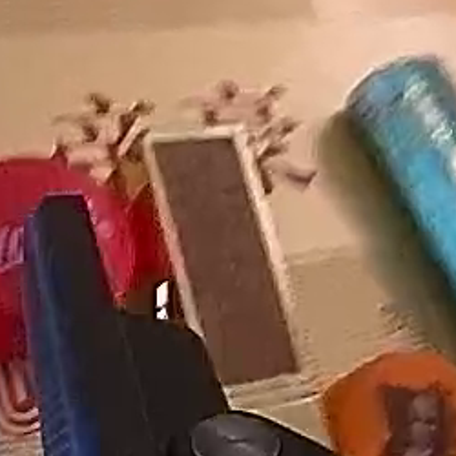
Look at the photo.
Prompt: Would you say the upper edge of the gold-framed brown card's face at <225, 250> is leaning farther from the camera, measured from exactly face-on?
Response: yes

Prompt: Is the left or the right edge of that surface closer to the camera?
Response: the left edge

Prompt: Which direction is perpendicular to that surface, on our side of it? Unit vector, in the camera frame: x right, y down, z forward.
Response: [0.38, -0.41, -0.83]

